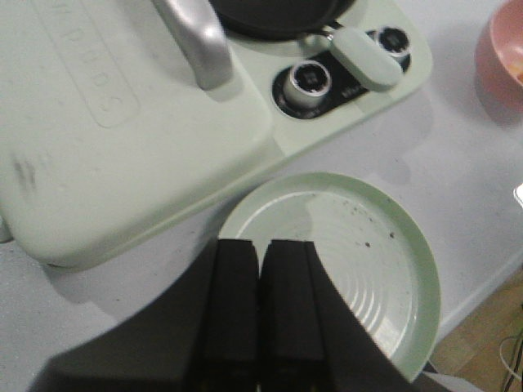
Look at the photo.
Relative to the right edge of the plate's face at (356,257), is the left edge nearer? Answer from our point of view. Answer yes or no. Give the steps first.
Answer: Normal (right, down, forward): x=0.17, y=-0.30, z=-0.94
Result: yes
